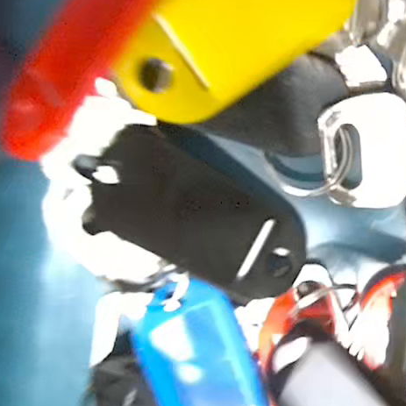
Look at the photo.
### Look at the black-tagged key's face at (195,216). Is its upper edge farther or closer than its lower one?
Closer.

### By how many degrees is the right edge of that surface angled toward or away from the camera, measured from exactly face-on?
10 deg toward the camera.

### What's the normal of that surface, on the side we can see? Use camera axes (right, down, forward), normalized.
(-0.16, 0.12, -0.98)

